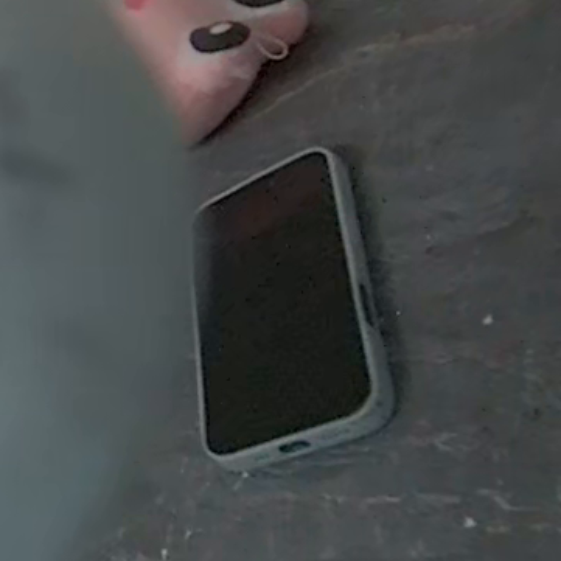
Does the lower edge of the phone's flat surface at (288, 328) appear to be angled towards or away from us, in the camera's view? towards
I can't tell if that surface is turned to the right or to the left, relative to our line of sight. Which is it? left
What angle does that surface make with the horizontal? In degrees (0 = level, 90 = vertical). 1 degree
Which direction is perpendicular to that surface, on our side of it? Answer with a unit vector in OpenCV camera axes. x=-0.58, y=-0.55, z=-0.61
